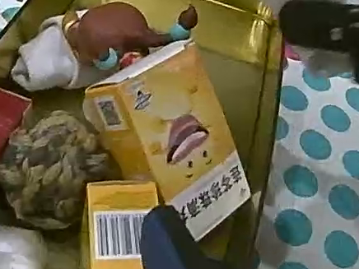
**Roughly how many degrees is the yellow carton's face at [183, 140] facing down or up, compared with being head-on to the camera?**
1 degree up.

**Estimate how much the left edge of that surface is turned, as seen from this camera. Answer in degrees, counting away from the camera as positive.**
-39

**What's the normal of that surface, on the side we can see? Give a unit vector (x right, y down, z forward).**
[0.62, -0.02, -0.78]

